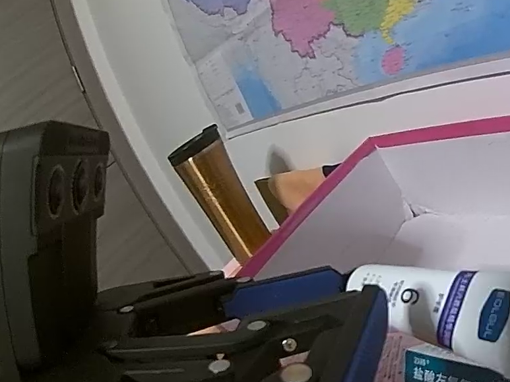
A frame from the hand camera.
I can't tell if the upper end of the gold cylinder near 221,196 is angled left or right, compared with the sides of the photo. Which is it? left
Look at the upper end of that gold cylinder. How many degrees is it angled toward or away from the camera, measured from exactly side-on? toward by 17°
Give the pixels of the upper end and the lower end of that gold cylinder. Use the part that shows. 191,136 and 255,254
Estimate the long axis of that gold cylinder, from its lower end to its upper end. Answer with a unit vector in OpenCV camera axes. [-0.46, -0.83, -0.31]
